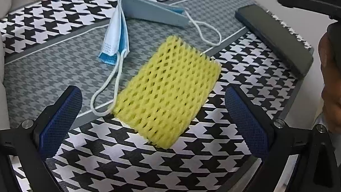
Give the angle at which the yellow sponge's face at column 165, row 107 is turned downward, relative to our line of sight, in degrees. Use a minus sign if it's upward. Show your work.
Normal (right, down, forward): [0.16, -0.44, -0.89]
Result: -22
